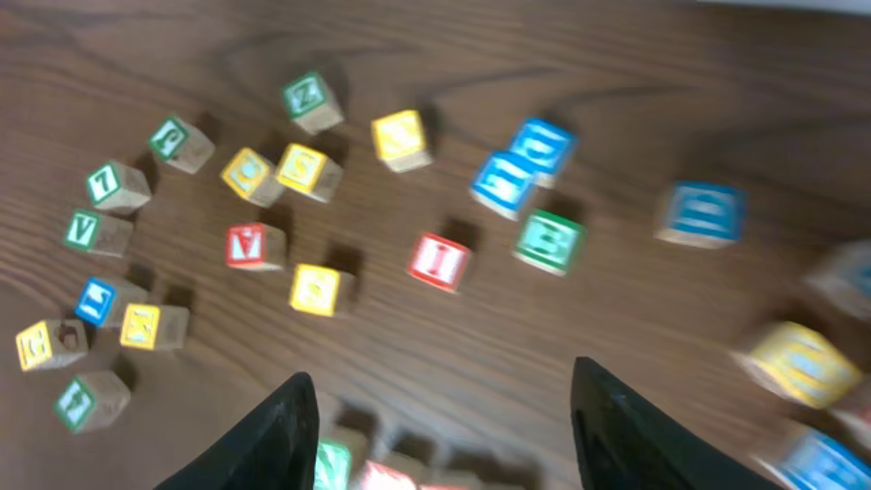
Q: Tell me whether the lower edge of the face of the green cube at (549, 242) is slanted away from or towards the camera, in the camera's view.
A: towards
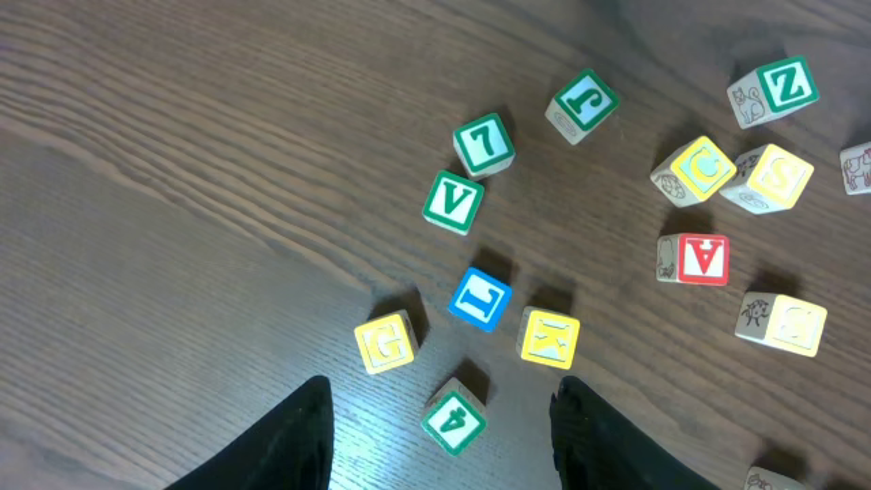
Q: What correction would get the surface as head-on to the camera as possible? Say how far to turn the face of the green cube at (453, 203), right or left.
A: turn it 2° right
